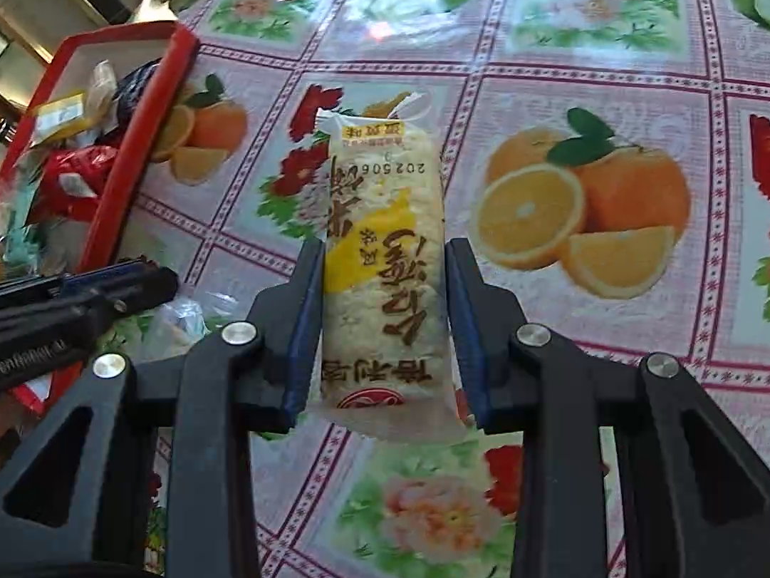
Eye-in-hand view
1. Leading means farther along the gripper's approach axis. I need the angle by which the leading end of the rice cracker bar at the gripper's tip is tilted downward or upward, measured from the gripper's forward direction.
Upward by 42°.
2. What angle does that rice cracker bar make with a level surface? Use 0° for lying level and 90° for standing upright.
3°.
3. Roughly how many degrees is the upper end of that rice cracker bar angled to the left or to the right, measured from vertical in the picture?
To the left by 2°.
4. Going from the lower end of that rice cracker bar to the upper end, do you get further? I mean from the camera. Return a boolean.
True
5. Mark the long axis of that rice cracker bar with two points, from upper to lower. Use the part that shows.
<380, 112> and <392, 444>
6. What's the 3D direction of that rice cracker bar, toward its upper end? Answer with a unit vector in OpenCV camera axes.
[-0.03, -0.97, 0.25]
